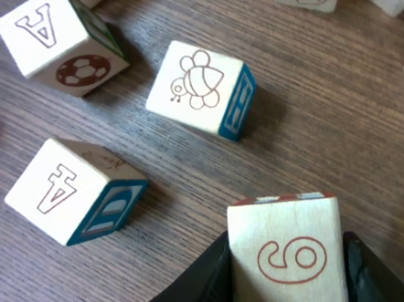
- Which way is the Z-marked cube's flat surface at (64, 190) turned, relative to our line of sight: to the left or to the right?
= Left.
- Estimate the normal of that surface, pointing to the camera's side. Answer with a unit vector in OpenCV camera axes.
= [-0.34, -0.10, -0.94]
